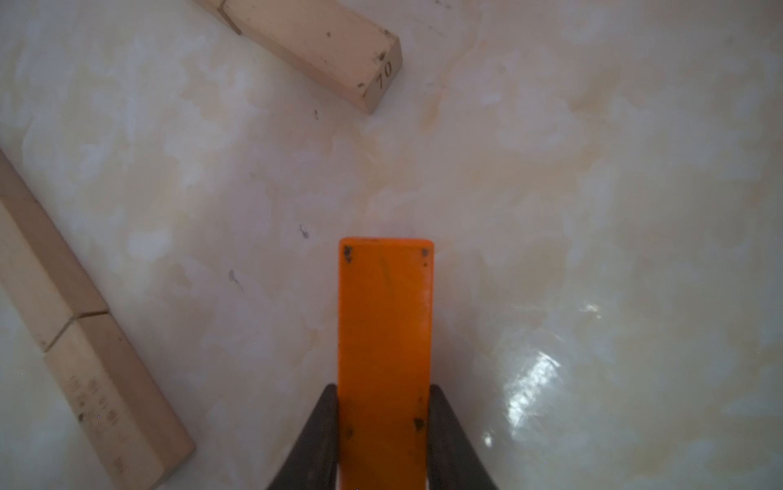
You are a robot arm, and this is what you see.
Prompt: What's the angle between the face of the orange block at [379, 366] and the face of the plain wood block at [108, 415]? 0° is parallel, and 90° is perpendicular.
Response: 11°

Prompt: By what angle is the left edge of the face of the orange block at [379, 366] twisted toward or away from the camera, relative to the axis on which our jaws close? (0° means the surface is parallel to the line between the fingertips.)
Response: 1° away from the camera

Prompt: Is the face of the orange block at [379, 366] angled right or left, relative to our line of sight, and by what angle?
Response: 2° left

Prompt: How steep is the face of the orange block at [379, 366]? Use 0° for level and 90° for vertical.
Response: 11°

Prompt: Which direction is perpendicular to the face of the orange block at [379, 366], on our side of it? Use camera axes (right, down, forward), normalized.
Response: [0.01, 0.04, -1.00]

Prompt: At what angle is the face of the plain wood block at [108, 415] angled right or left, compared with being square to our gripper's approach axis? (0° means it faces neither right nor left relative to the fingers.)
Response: 12° left

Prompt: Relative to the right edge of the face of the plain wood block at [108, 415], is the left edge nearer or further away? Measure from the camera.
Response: Further away

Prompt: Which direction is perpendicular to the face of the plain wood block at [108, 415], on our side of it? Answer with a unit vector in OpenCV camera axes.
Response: [-0.16, -0.05, -0.99]

